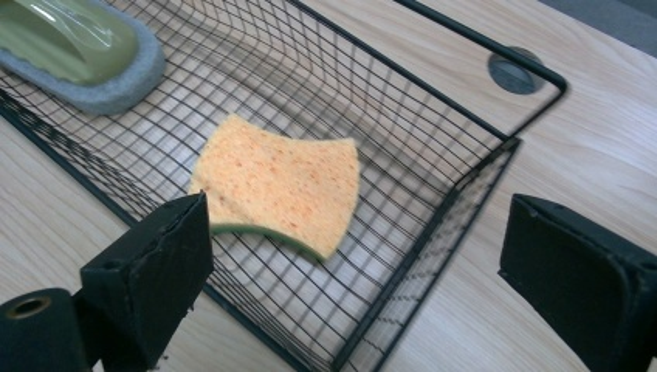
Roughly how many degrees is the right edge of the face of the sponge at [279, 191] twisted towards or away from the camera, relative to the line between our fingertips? Away by 2 degrees.
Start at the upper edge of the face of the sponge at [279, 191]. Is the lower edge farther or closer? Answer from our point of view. Closer.
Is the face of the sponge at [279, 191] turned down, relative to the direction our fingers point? No.
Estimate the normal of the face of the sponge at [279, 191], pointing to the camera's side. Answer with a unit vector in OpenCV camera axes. x=0.04, y=-0.36, z=-0.93
